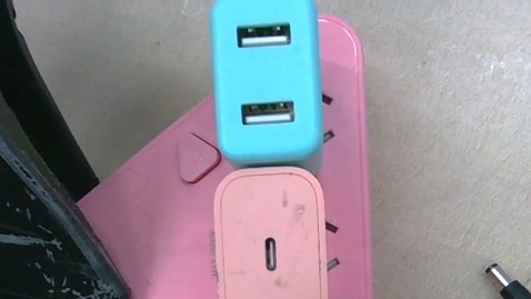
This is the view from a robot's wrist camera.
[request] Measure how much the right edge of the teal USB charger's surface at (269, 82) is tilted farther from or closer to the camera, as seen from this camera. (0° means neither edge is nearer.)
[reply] Closer by 6°
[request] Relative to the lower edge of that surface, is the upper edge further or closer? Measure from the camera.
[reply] Further
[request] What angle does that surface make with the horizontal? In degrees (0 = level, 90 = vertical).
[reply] 9°
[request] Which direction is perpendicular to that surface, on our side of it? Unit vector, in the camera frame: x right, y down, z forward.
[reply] (-0.11, -0.20, -0.97)
